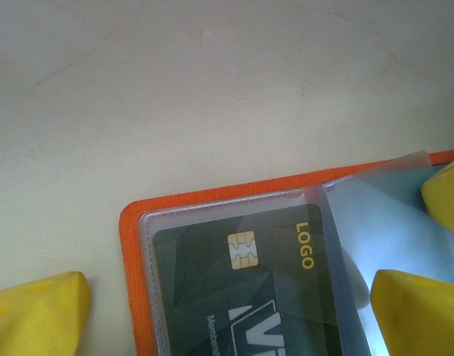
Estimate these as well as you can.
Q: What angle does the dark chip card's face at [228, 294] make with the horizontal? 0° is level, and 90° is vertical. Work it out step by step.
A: Normal (right, down, forward): x=0.07, y=-0.09, z=-0.99
Up: x=0.14, y=-0.03, z=-0.99
Result: 5°
